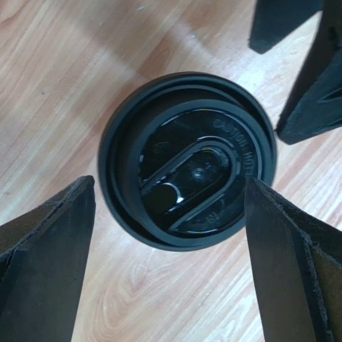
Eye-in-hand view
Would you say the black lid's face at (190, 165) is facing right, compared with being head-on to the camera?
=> yes
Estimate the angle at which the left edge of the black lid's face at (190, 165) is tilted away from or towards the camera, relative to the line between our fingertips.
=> 16 deg towards the camera
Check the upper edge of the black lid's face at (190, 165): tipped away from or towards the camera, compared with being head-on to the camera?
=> towards the camera
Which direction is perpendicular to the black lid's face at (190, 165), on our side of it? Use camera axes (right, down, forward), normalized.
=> [0.27, 0.28, -0.92]
